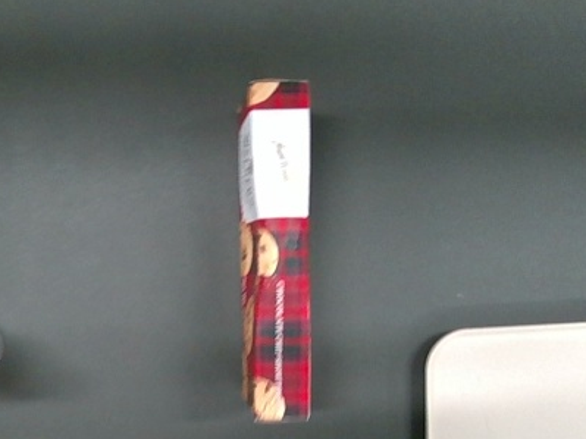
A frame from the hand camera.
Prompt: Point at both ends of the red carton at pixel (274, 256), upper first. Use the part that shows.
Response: (272, 79) and (277, 420)

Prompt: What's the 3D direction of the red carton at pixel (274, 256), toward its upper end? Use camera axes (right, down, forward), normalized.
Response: x=-0.02, y=-1.00, z=0.08

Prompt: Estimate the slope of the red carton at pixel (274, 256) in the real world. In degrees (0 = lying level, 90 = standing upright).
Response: 1 degree

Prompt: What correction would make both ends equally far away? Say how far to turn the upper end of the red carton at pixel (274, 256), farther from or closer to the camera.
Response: Turn it closer to the camera by 1 degree

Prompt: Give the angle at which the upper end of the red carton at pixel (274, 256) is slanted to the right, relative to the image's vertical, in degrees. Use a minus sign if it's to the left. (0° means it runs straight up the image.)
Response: -1

